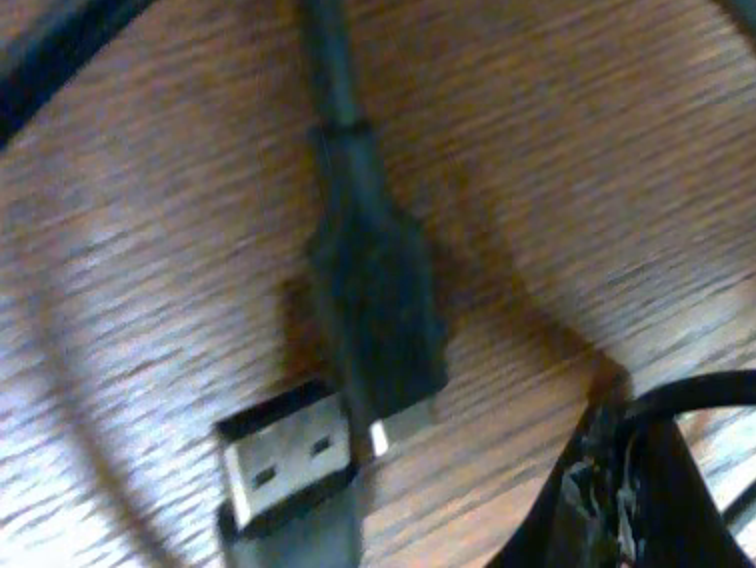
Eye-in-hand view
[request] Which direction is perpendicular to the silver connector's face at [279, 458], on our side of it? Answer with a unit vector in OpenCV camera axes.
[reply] [-0.01, 0.44, -0.90]
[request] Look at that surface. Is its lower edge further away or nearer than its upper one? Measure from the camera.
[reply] further away
